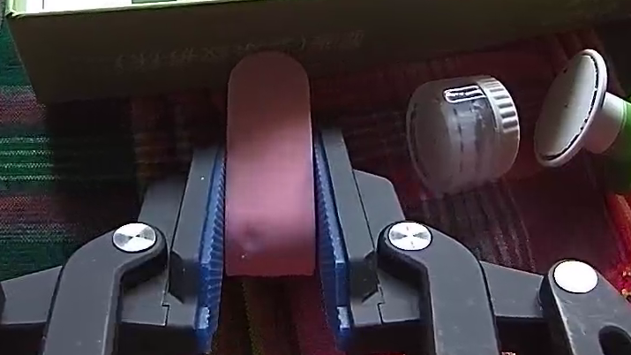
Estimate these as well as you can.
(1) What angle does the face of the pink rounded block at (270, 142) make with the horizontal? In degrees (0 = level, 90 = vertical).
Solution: 7 degrees.
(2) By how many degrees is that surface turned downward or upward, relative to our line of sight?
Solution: 23 degrees up.
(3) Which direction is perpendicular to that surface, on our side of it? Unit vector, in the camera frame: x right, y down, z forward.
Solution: x=0.10, y=-0.33, z=-0.94
